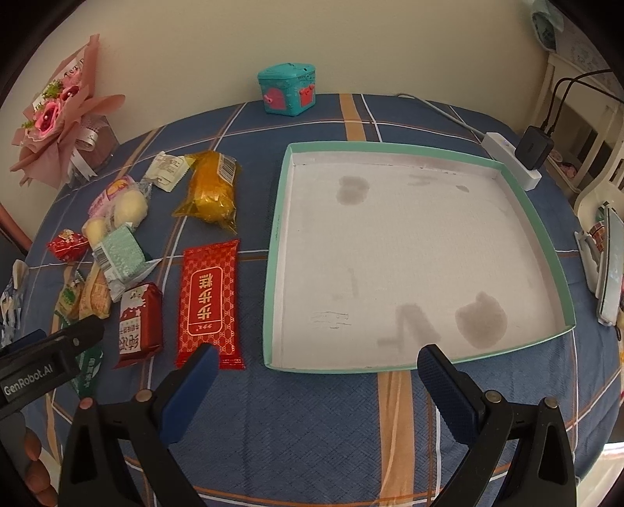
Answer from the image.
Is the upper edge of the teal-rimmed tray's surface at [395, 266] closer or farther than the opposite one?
Farther.
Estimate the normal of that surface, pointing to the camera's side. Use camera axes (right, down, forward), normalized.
x=-0.07, y=-0.52, z=-0.85
